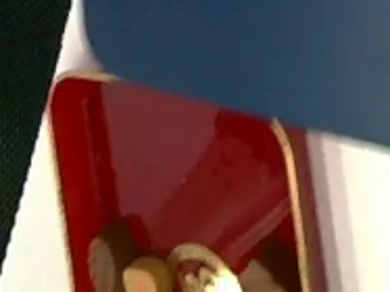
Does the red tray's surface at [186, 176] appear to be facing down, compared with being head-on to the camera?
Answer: yes
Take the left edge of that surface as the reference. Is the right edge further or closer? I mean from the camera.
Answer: closer
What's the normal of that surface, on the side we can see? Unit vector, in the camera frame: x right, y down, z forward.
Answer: [-0.67, 0.35, -0.65]
